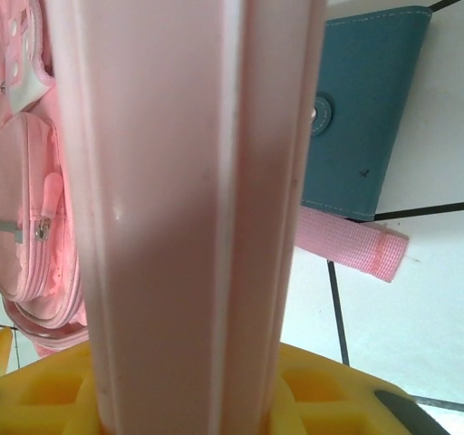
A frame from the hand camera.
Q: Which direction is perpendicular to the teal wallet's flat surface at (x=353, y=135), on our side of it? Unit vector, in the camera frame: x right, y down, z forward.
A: [-0.55, -0.01, -0.84]
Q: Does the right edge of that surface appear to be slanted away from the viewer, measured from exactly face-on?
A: no
